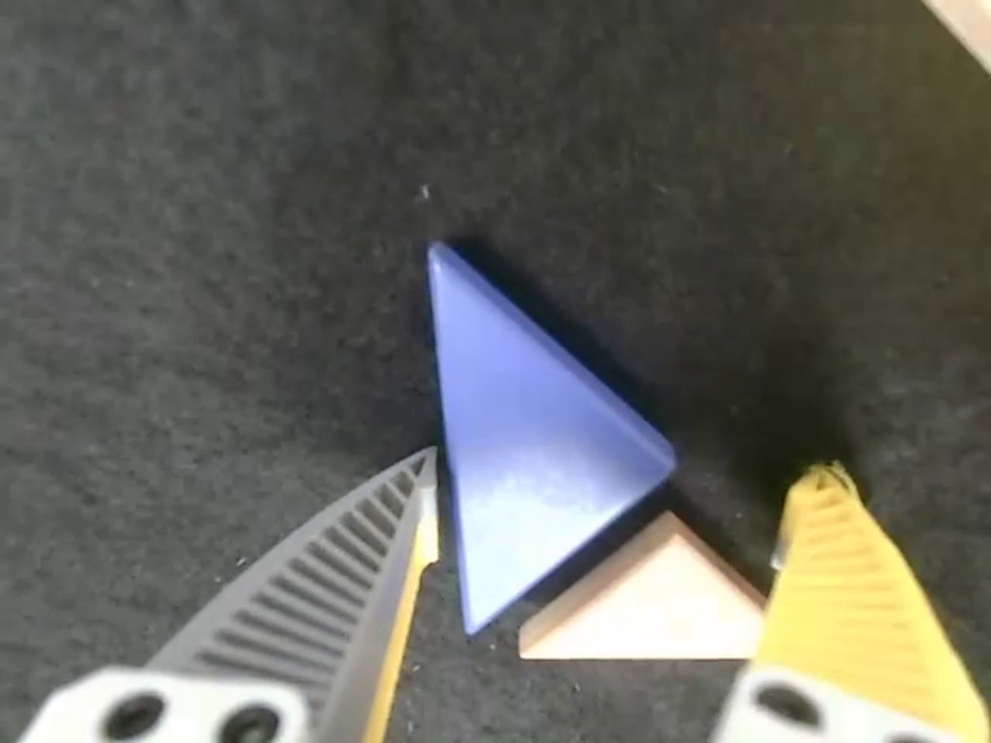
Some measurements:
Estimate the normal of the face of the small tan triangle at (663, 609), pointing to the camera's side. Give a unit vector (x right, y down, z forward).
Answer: (-0.01, 0.42, -0.91)
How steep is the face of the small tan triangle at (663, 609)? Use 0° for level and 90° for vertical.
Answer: 3 degrees.
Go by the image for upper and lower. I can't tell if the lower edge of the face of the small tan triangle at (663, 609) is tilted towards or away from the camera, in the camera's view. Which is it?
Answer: Away from the camera.
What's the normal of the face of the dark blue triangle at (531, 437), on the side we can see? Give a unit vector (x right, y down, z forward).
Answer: (-0.05, 0.36, -0.93)
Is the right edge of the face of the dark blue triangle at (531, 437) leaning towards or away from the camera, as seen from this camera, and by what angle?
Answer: 0 degrees.
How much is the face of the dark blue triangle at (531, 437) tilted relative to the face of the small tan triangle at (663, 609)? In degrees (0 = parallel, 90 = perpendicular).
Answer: 4 degrees.
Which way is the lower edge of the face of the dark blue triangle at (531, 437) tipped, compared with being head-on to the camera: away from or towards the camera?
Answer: Away from the camera.
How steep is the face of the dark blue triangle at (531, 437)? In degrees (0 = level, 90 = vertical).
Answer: 2 degrees.
